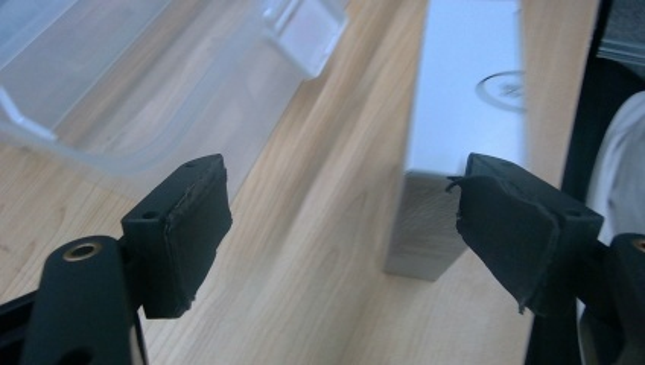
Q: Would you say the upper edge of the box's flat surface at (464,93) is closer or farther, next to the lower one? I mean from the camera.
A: farther
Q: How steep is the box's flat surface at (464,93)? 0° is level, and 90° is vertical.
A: 3 degrees
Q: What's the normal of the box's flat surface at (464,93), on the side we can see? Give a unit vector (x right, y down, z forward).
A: [-0.09, -0.42, -0.90]
